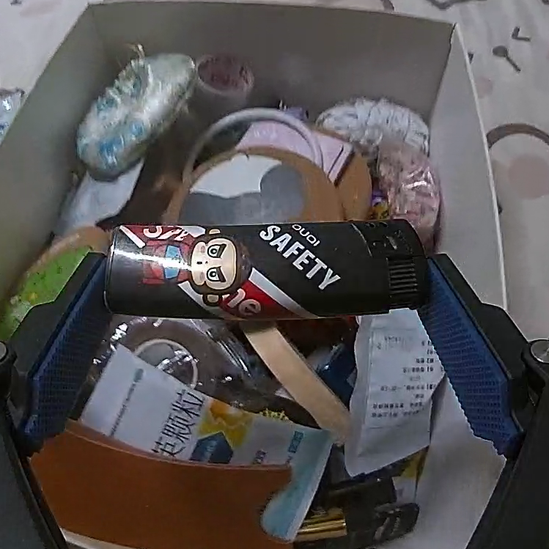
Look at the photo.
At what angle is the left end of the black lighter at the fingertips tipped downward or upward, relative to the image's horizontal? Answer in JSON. {"direction": "down", "degrees": 3}
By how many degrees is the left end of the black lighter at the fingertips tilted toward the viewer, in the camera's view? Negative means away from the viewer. 0
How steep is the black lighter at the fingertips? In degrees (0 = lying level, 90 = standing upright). 1°
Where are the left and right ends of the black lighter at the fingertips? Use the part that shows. (105, 276) and (427, 259)
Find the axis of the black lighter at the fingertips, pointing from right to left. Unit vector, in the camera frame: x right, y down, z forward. x=-1.00, y=0.06, z=-0.02
